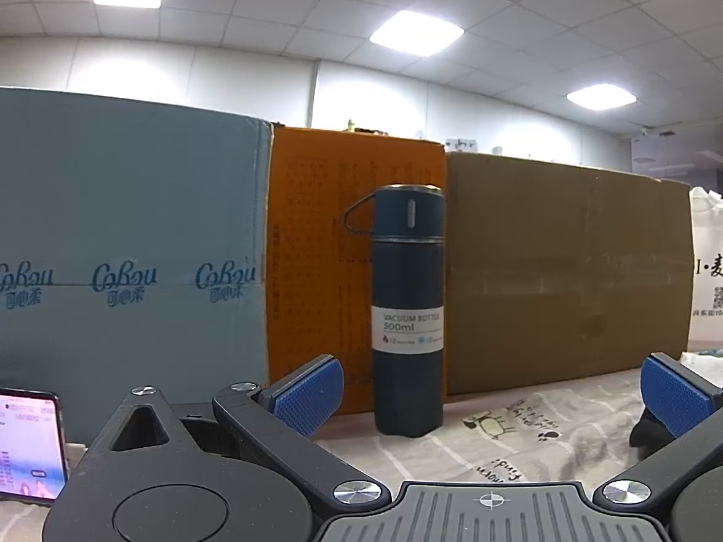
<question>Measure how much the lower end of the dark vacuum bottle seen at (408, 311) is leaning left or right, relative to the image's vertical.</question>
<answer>0 degrees</answer>
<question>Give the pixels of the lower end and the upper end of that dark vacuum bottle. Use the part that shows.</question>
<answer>(411, 437) and (411, 184)</answer>
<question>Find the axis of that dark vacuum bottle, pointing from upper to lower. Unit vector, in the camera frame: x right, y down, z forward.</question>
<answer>(-0.01, 1.00, 0.05)</answer>
